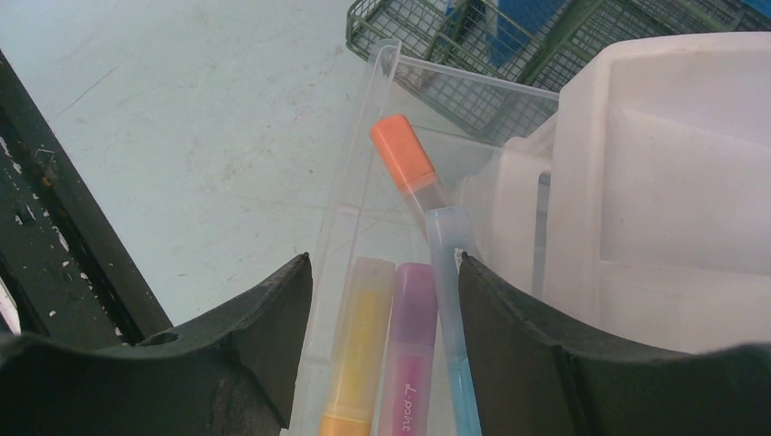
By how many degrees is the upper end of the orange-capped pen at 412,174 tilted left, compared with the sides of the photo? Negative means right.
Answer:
27
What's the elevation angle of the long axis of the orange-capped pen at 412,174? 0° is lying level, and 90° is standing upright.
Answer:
1 degree
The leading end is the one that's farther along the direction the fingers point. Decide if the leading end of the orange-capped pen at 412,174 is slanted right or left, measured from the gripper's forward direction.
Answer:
left
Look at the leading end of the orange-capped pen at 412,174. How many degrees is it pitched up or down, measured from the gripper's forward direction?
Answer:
29 degrees up
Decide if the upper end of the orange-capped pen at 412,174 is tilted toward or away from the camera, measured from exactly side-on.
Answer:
away
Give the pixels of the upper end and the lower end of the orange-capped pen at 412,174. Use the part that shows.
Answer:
384,118 and 440,228
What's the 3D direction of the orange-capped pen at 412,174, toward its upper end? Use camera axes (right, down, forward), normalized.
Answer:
x=-0.43, y=-0.89, z=0.16
